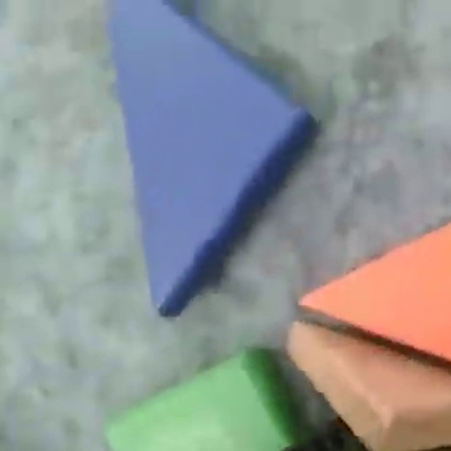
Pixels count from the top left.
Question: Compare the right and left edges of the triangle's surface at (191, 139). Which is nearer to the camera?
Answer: Right

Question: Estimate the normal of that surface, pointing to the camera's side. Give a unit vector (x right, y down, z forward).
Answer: [-0.44, 0.00, -0.90]

